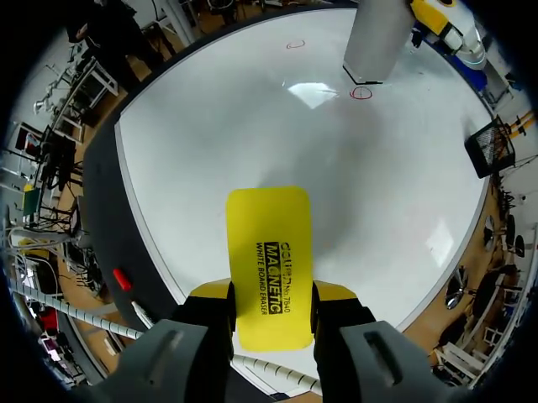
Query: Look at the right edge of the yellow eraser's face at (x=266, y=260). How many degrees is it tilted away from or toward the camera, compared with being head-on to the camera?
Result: 4 degrees toward the camera.
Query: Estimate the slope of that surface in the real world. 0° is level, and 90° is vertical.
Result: 5 degrees.
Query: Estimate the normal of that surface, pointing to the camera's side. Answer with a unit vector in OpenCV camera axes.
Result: [-0.05, -0.12, -0.99]
